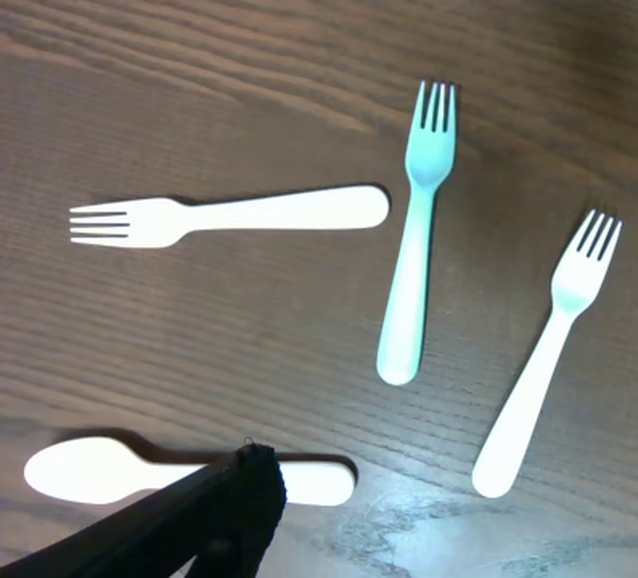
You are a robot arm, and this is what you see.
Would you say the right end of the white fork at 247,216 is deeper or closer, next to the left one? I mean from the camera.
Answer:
closer
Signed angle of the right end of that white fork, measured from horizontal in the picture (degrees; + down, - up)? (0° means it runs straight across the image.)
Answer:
-4
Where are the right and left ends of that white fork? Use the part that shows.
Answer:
388,205 and 69,230
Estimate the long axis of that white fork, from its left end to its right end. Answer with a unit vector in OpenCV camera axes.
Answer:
x=0.94, y=-0.08, z=-0.33
